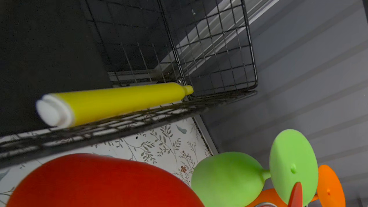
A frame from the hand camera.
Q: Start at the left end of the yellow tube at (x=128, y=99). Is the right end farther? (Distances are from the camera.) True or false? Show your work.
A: Ends: right (x=192, y=87); left (x=39, y=116)
Axis, left to right (right, down, forward): x=0.54, y=-0.19, z=0.82
Result: True
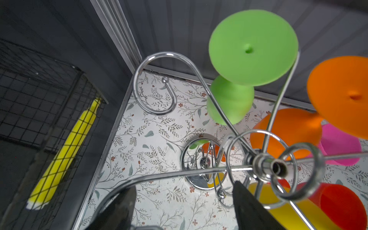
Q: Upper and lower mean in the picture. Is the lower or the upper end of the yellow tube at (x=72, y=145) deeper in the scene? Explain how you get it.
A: Ends: upper (x=99, y=98); lower (x=33, y=209)
Axis, lower to upper (right, down, forward): x=0.13, y=-0.83, z=0.54
Result: The upper end
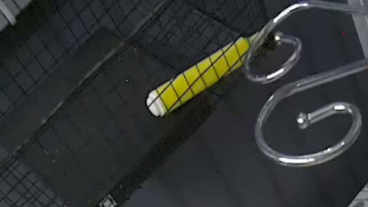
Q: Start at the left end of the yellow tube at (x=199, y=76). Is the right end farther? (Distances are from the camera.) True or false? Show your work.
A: Ends: right (x=251, y=43); left (x=149, y=109)
Axis, left to right (right, down, forward): x=0.77, y=-0.47, z=0.43
Result: True
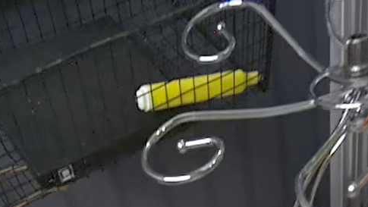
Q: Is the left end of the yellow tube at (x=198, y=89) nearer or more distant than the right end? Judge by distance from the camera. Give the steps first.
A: Ends: left (x=136, y=101); right (x=260, y=78)
Axis, right to left (right, down, forward): x=-0.82, y=0.15, z=-0.55
Result: Nearer
